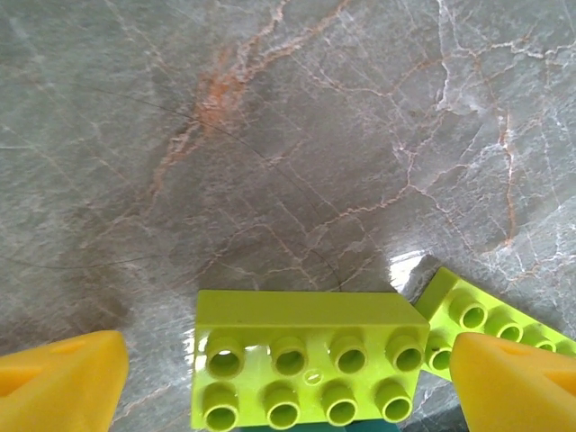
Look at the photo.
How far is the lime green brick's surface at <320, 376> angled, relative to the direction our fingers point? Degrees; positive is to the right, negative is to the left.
10
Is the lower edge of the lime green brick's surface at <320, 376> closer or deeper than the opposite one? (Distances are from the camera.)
Deeper
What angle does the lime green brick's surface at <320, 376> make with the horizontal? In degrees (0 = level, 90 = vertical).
2°
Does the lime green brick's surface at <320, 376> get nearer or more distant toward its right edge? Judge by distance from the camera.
More distant
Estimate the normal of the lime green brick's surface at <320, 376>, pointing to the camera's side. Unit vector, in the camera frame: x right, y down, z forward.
(0.15, 0.24, -0.96)
